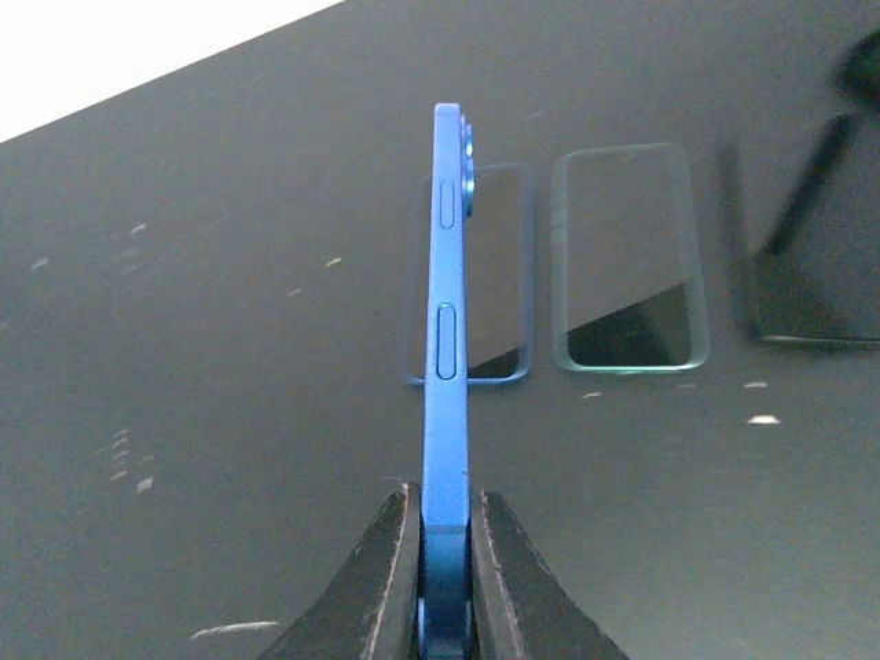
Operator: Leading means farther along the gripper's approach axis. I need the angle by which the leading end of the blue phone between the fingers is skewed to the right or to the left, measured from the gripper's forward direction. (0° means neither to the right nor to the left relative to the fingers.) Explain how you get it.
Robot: Ends: upper [452, 103]; lower [442, 659]
Axis, lower to upper (right, down, forward): (0.02, -0.84, 0.55)
Fingers: (0.02, -0.42, 0.91)
Result: 1 degree right
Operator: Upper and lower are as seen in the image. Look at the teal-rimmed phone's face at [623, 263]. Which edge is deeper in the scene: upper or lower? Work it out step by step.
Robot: Normal (right, down, forward): (-0.21, -0.43, -0.88)
Result: upper
